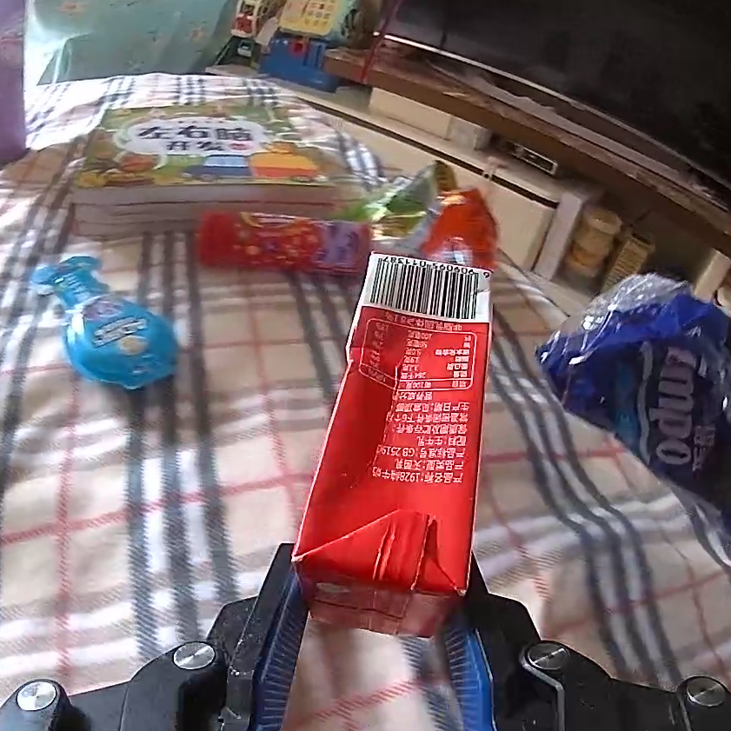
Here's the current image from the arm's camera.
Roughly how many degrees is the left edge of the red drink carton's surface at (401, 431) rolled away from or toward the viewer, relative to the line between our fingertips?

Away from the viewer by 1 deg.

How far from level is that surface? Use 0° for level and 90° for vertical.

15 deg.

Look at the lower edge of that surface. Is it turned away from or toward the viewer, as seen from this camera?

Toward the viewer.

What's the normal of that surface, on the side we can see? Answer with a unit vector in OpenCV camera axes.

x=0.00, y=-0.64, z=-0.77

